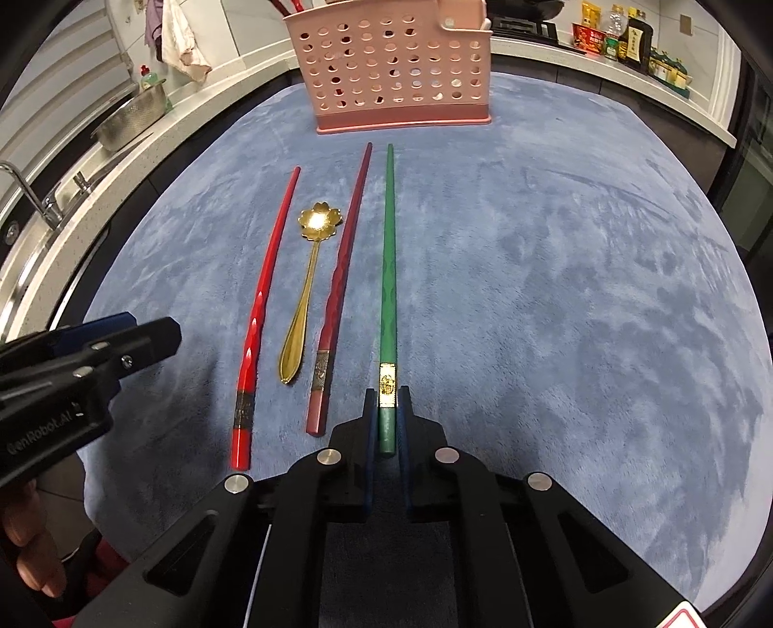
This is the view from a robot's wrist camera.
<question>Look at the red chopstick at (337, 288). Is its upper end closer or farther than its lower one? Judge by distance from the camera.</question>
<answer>Farther.</answer>
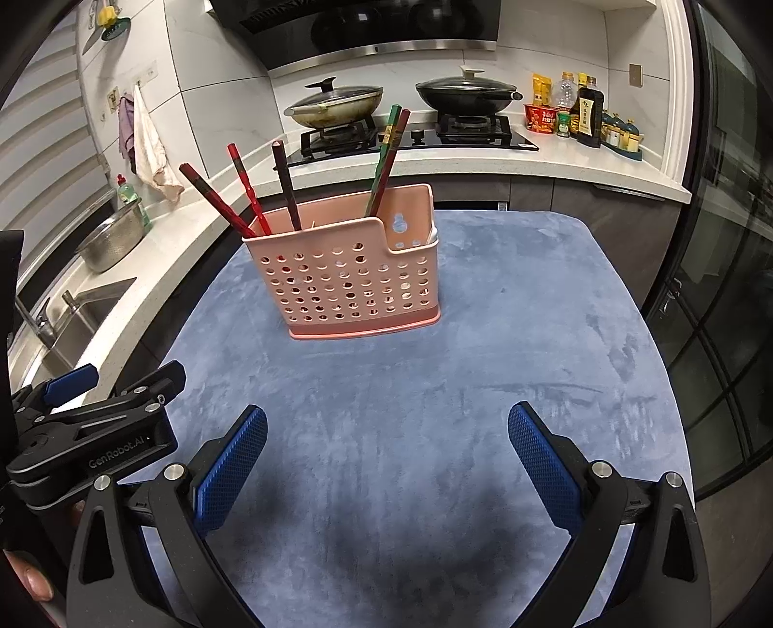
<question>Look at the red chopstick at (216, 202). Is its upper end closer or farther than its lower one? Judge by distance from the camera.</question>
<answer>Closer.</answer>
